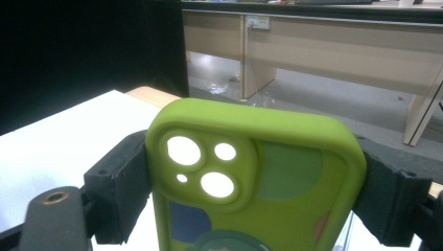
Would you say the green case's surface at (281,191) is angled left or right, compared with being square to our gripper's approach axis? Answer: Left
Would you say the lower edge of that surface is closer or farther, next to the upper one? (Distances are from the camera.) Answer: Farther
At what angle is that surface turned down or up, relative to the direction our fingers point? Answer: 5° down
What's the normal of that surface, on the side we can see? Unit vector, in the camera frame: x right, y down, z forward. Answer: [-0.14, 0.38, -0.92]
